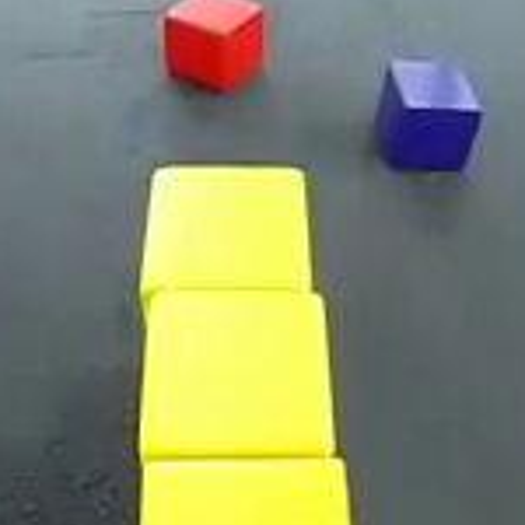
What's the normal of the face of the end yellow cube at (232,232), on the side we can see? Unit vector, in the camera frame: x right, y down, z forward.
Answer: (0.03, -0.61, -0.79)
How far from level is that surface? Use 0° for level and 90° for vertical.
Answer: 2°
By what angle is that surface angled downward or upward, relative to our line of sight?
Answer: 40° up
